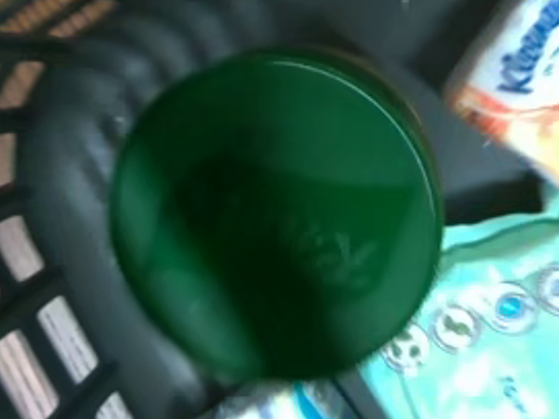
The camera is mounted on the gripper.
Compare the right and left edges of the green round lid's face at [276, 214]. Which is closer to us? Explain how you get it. Normal (right, down, forward): (-0.15, 0.25, -0.96)
Result: right
